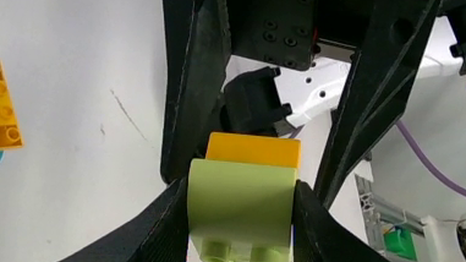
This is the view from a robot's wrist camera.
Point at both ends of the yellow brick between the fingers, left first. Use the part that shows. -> column 207, row 145 and column 300, row 155
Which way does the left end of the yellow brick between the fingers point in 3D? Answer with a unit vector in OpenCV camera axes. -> [-0.98, -0.11, 0.18]
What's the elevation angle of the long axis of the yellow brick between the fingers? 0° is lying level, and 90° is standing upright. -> 52 deg
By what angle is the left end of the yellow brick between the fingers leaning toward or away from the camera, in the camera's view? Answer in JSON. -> {"direction": "away", "degrees": 8}
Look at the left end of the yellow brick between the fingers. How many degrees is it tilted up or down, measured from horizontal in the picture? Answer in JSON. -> {"direction": "up", "degrees": 6}
